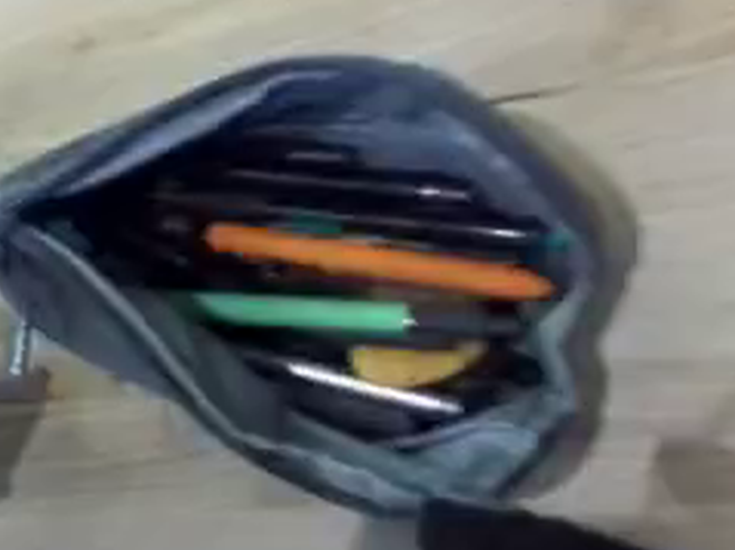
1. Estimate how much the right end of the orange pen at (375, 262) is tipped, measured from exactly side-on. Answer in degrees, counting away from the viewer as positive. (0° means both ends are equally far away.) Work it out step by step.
Ends: right (554, 291); left (205, 235)
Axis, left to right (right, down, forward): [0.92, 0.17, -0.34]
Result: -20
